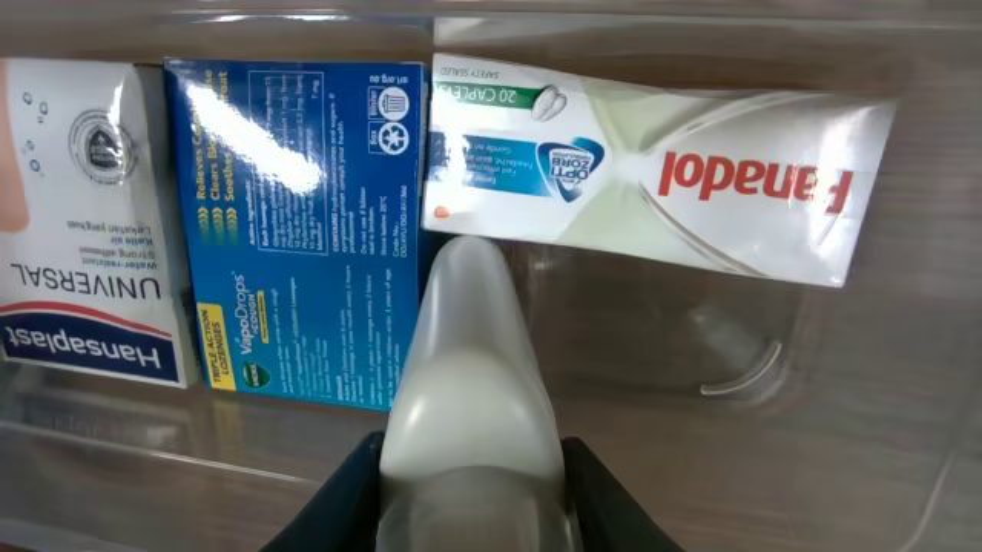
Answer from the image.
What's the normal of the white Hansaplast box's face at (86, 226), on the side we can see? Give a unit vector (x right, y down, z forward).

x=-0.17, y=0.30, z=-0.94

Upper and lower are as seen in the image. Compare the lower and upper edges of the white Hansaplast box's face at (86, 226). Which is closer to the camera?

upper

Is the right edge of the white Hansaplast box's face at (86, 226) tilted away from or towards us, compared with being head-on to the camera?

towards

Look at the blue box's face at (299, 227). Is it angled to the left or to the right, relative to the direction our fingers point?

left

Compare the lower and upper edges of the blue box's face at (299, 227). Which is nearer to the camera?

upper

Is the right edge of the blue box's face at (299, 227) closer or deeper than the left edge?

closer

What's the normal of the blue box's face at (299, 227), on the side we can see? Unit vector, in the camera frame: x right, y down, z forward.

x=-0.14, y=0.27, z=-0.95

